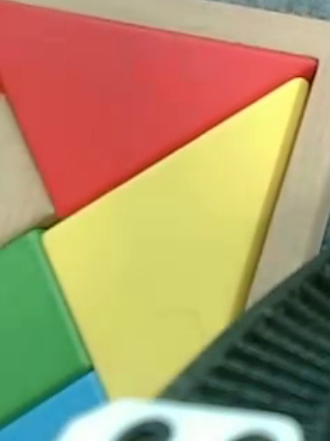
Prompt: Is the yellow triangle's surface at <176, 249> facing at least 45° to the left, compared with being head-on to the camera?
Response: No.

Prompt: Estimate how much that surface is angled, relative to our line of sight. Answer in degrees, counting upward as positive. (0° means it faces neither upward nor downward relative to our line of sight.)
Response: 4

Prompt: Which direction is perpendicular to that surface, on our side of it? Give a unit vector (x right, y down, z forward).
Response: x=-0.47, y=-0.11, z=-0.87

